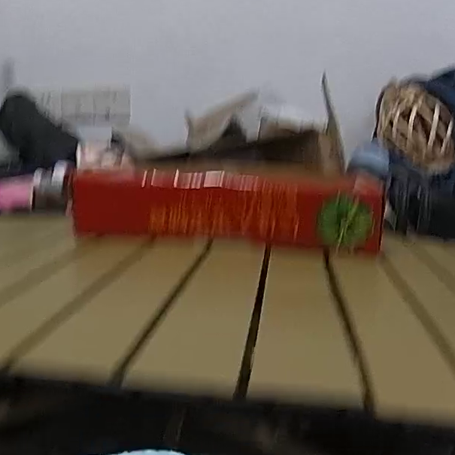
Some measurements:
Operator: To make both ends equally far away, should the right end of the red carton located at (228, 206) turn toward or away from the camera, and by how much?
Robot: Turn it away from the camera by 7°
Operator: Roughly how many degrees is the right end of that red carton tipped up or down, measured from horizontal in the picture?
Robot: Down by 5°
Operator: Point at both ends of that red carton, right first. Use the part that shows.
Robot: (382, 226) and (72, 197)
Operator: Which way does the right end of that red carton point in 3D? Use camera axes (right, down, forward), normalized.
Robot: x=0.99, y=0.09, z=-0.11
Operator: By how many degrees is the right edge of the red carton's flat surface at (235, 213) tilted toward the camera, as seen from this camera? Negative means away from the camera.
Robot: 7
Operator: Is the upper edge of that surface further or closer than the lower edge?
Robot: Closer
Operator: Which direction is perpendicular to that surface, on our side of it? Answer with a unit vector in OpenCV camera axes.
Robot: x=-0.13, y=0.19, z=-0.97
